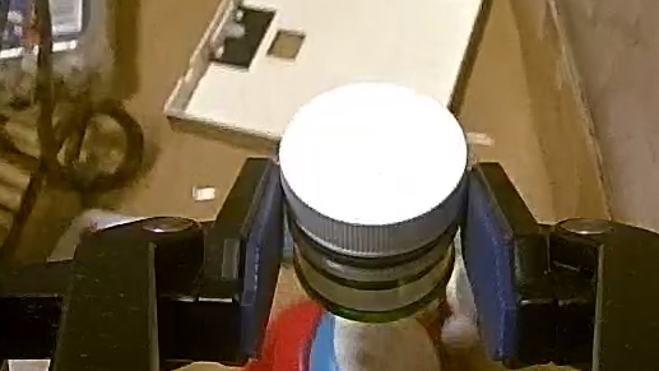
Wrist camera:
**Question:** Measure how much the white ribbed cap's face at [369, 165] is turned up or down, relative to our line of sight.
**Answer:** up by 40°

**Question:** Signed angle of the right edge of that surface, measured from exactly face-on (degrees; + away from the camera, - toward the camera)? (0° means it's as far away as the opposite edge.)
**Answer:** -3

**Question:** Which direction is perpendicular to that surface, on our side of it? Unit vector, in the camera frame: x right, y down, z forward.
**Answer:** [-0.07, -0.63, -0.77]

